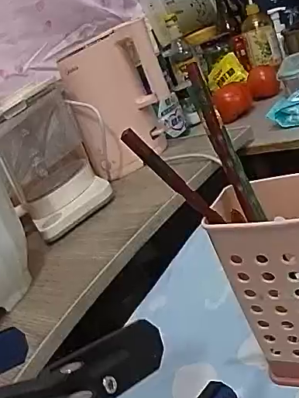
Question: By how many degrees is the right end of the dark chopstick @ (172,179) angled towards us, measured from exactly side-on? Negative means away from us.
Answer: -17

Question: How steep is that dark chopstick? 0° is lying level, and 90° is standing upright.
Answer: 68°

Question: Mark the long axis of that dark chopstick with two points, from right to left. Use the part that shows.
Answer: (222,226) and (123,131)

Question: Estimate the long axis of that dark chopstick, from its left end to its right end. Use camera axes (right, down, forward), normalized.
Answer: [0.73, 0.62, 0.27]

